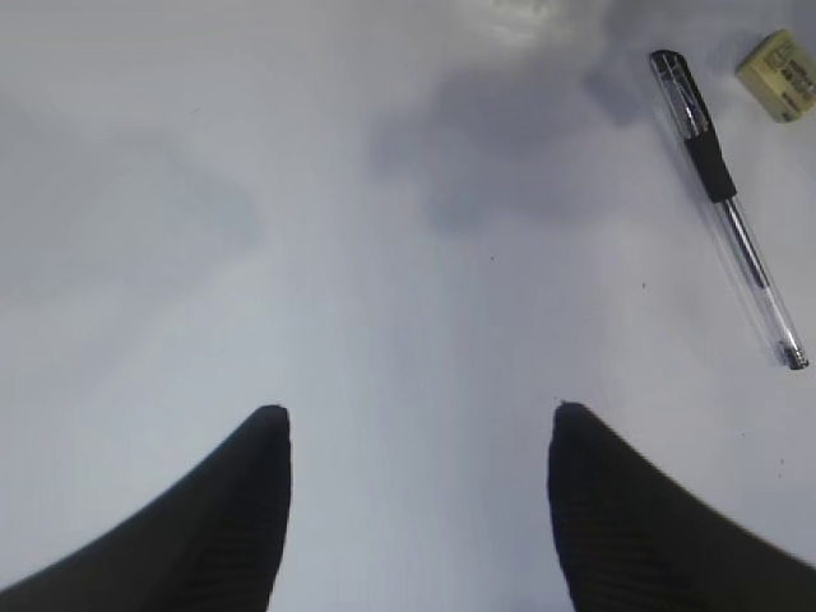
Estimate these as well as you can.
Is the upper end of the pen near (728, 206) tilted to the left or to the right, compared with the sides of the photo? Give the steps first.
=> Ends: upper (661, 48); lower (797, 370)
Result: to the left
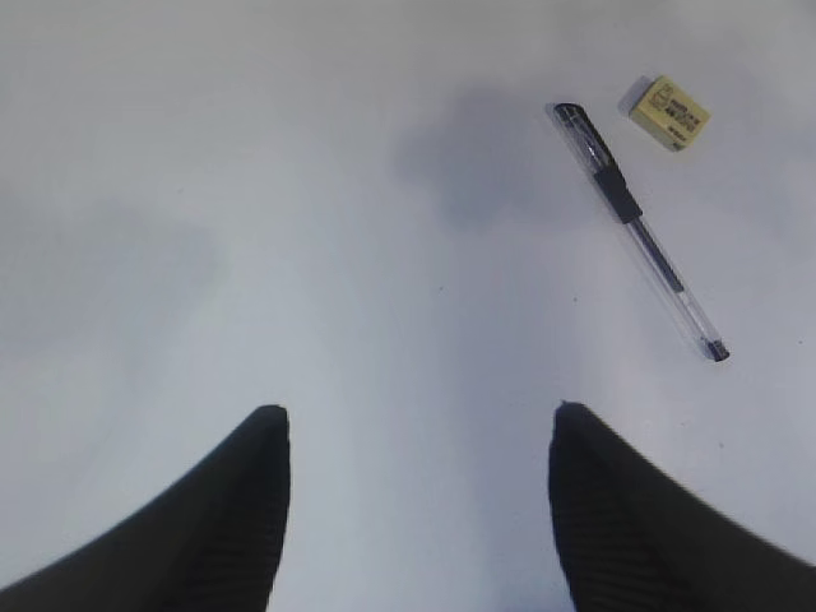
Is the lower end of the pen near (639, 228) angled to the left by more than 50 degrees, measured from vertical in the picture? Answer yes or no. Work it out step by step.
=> Ends: lower (722, 360); upper (560, 102)
Result: no
